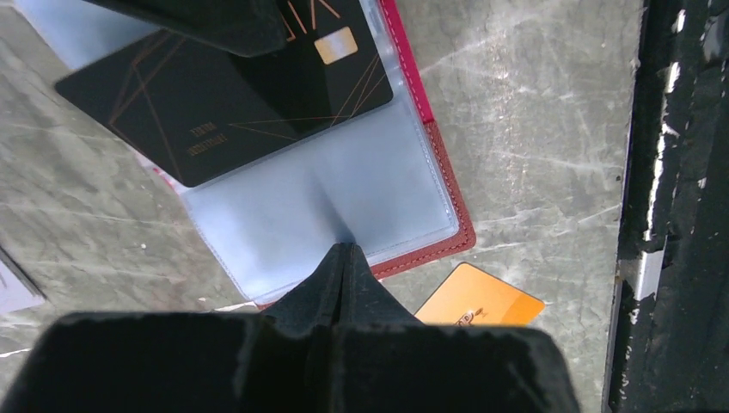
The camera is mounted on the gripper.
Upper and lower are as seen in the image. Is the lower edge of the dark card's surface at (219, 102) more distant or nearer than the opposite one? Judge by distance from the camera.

more distant

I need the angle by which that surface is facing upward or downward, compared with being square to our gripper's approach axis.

1° up

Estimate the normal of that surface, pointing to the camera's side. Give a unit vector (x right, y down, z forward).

[0.21, 0.75, -0.63]

